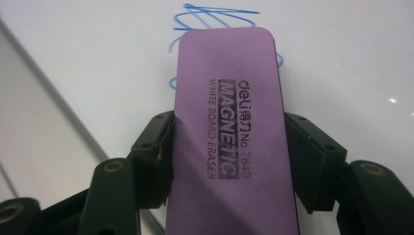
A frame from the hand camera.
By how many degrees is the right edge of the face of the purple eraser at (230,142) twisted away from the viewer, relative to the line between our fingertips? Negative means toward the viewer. -6
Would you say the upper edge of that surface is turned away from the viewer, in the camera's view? Yes
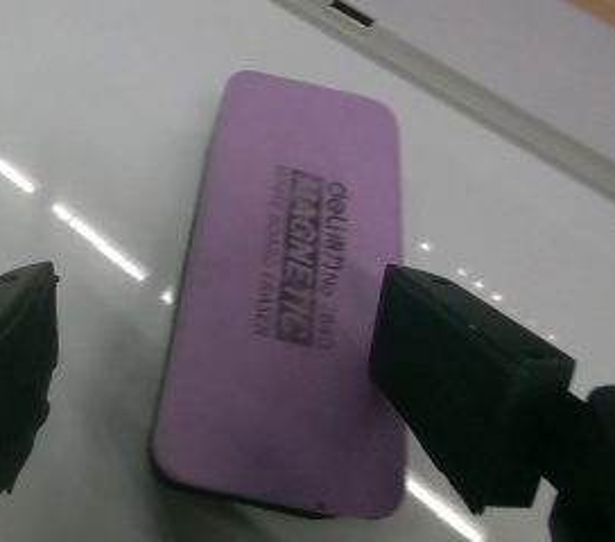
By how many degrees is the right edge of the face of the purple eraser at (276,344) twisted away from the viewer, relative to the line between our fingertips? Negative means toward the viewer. 4
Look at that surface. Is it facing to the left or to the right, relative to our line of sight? Right
